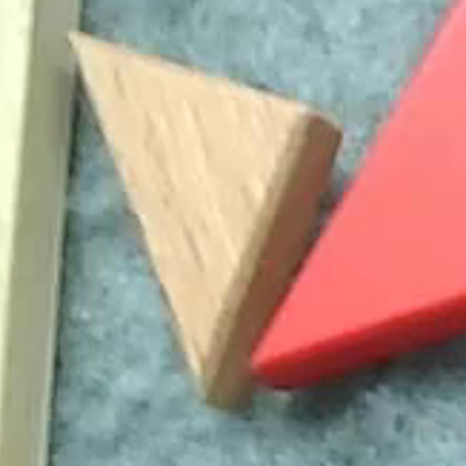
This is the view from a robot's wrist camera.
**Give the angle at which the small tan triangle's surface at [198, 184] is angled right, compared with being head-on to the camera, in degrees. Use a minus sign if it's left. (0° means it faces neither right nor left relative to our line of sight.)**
-36

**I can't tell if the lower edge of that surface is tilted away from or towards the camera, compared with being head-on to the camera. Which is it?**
towards

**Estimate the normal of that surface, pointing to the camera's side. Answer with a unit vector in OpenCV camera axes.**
x=-0.54, y=-0.29, z=-0.79

